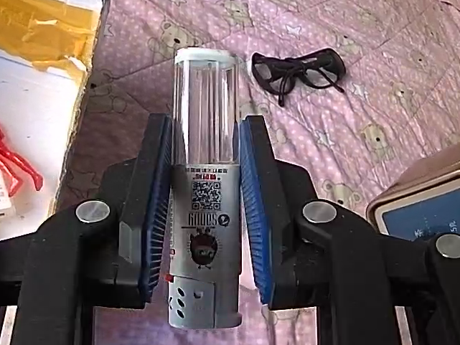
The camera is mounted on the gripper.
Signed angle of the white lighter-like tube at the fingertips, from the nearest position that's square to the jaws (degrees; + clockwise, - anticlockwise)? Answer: 0
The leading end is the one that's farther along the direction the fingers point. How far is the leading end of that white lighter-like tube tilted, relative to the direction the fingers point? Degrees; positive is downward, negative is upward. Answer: -48
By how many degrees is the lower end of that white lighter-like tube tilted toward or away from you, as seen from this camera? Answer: 4° toward me
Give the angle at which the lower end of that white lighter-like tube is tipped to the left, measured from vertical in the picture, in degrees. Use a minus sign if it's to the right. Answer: 0
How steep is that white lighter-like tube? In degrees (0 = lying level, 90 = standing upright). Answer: 22°
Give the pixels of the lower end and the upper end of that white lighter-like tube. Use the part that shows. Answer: <206, 328> and <206, 48>
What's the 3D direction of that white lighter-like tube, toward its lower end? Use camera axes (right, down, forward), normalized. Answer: [0.02, 0.99, -0.10]
